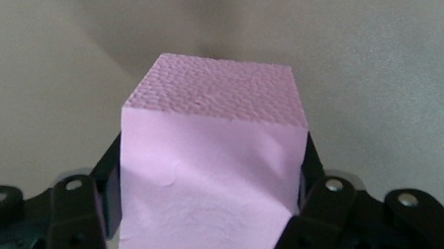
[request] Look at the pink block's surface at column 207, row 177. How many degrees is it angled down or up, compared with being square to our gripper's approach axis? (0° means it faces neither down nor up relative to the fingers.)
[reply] 5° down
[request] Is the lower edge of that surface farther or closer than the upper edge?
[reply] farther
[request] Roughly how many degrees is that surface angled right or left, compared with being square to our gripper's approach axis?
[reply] 0°
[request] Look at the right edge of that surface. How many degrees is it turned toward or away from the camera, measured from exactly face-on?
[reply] 5° toward the camera
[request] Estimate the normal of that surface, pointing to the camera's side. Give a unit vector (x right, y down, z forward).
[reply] x=-0.04, y=0.43, z=-0.90
